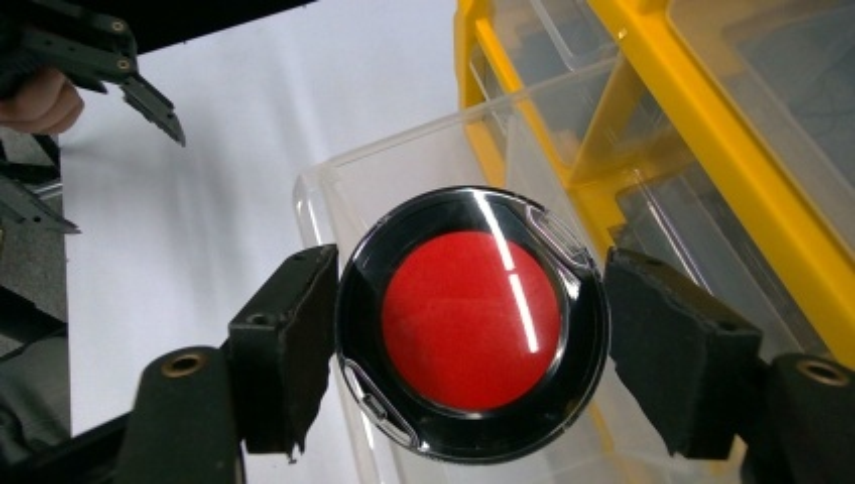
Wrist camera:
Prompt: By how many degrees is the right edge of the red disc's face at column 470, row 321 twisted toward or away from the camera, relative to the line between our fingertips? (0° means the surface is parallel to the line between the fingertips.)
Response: toward the camera by 4°

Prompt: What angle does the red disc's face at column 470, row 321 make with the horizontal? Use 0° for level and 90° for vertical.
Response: 12°

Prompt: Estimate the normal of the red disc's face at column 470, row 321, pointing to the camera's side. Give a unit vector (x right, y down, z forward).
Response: (-0.06, -0.18, -0.98)

